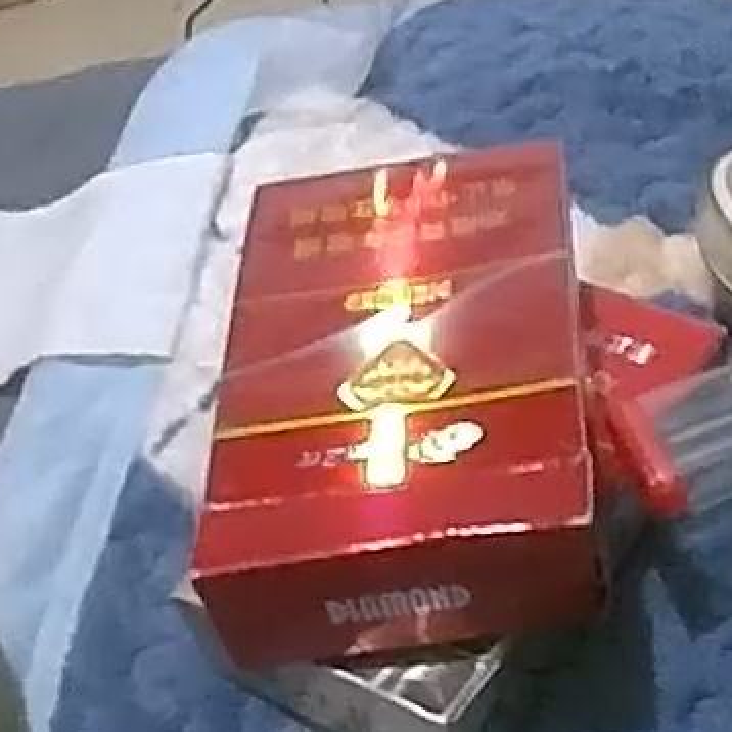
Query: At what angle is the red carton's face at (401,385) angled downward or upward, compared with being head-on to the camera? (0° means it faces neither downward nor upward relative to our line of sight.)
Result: 43° up
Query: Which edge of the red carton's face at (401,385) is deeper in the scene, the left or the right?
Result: Left
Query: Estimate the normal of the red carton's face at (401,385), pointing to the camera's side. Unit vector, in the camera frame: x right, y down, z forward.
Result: [-0.23, -0.67, -0.70]
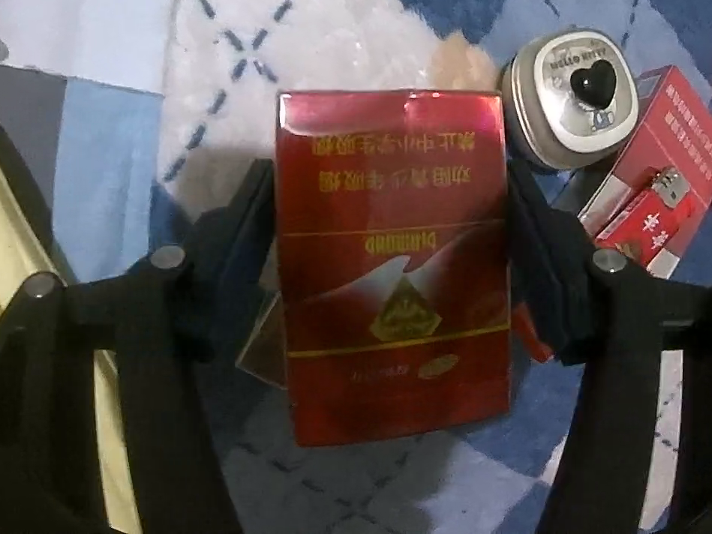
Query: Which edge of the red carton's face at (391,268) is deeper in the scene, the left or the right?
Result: Right
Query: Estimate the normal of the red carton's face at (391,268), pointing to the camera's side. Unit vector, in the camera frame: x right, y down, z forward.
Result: [0.18, 0.18, -0.97]
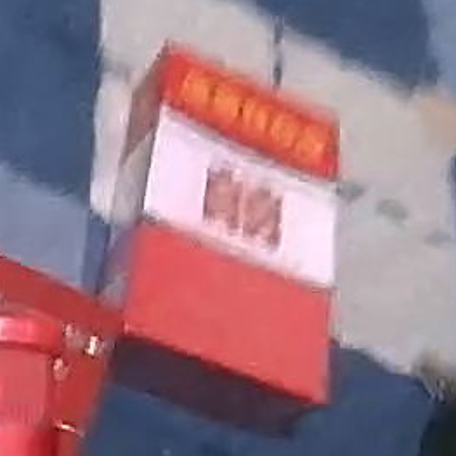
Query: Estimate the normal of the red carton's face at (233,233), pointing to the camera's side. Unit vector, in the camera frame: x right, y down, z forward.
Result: [0.49, -0.46, -0.74]
